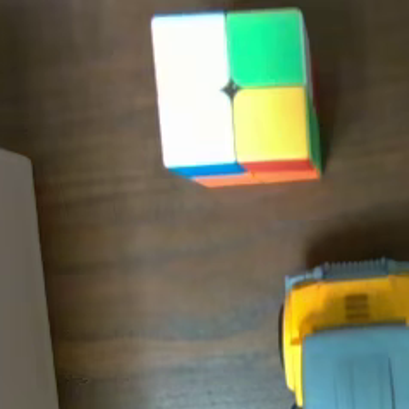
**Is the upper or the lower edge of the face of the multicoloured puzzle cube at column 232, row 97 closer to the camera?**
The lower edge

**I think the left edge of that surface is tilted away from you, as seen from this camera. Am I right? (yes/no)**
Yes

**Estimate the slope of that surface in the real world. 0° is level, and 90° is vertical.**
1°

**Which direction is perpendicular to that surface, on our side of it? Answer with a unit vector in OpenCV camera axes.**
(-0.26, -0.10, -0.96)

